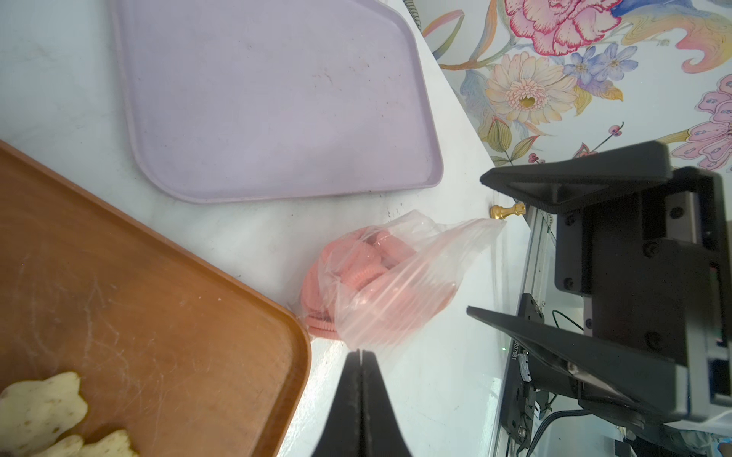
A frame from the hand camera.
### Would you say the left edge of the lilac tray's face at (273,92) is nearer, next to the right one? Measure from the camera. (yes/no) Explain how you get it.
Normal (right, down, forward): [0.62, -0.17, -0.77]
Result: Yes

